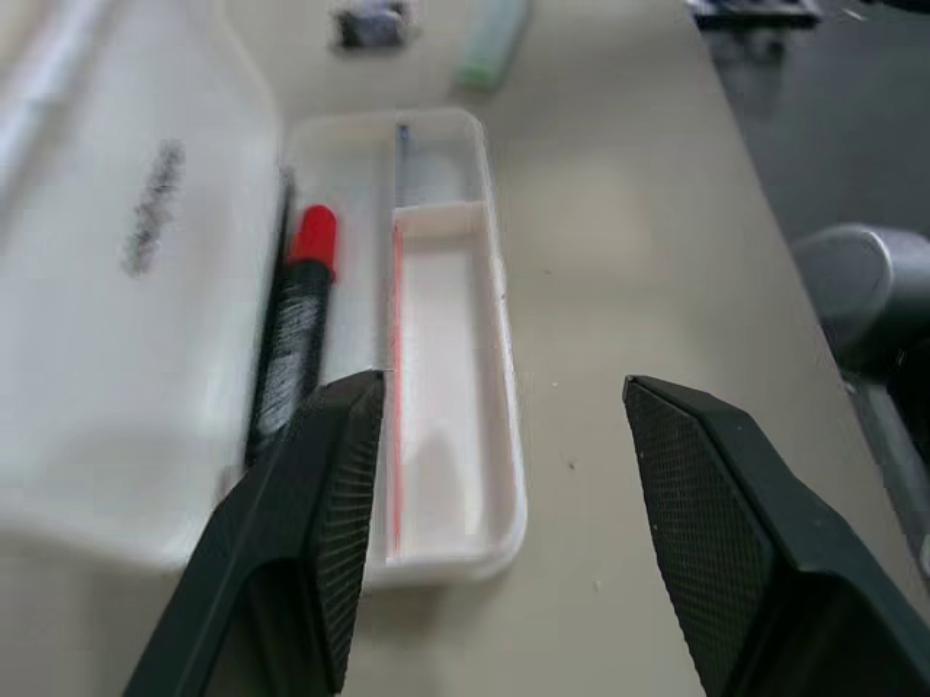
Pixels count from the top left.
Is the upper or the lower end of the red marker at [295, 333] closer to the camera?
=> Lower
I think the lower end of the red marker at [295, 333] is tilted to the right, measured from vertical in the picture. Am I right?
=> No
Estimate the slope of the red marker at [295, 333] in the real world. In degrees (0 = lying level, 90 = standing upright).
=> 1 degree
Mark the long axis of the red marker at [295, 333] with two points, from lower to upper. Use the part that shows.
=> [266, 461] and [325, 206]
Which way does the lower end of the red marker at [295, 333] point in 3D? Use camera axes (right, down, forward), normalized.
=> [-0.04, 0.85, -0.52]
